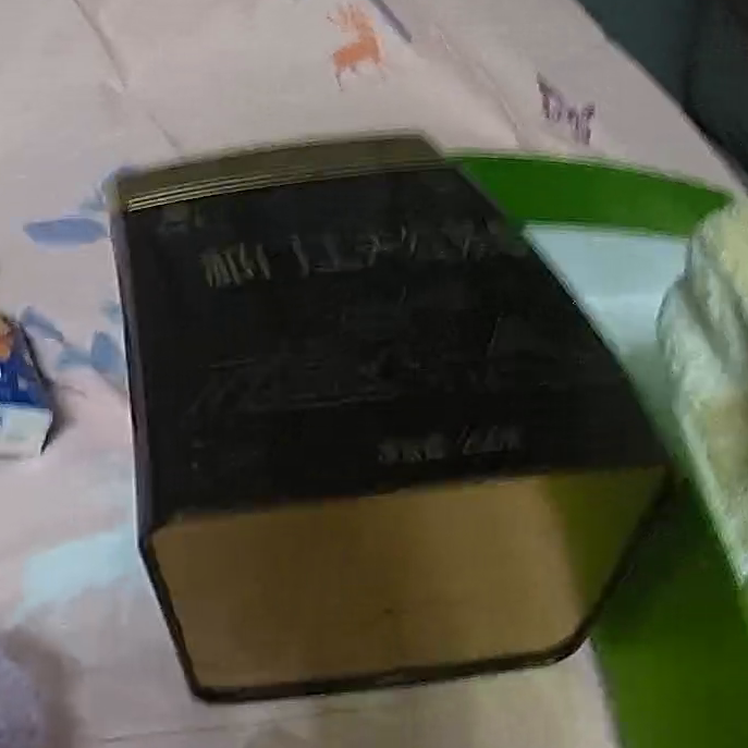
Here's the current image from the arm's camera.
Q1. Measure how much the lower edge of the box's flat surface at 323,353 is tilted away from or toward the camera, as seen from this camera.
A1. toward by 48 degrees

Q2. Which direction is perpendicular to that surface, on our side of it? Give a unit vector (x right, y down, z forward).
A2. [0.04, -0.72, -0.69]

